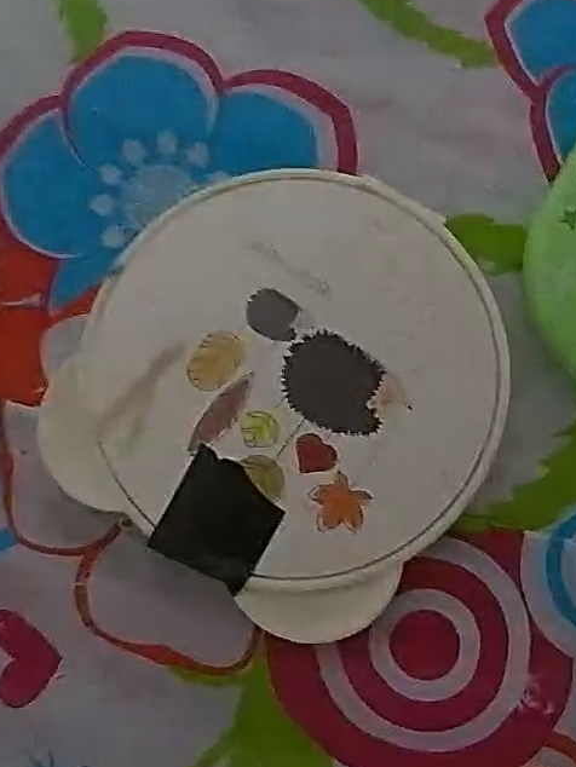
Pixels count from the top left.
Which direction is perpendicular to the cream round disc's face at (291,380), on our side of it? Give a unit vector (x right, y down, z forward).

x=-0.03, y=-0.17, z=-0.99

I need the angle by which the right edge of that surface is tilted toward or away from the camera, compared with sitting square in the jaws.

3 deg toward

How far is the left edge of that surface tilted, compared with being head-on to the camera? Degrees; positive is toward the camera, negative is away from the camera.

-1

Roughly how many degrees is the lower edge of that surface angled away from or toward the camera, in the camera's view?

10 deg toward

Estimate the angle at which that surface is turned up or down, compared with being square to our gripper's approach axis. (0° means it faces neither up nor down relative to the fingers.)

32 deg up

